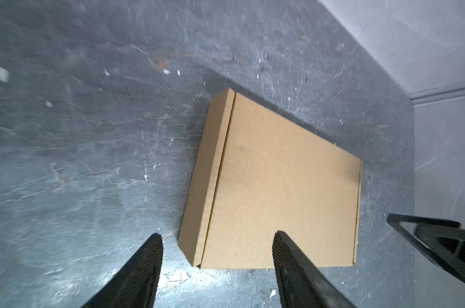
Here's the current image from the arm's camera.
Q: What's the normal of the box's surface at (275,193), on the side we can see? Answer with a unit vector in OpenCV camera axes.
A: [0.55, -0.01, -0.84]
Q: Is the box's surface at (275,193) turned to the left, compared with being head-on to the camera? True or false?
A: false
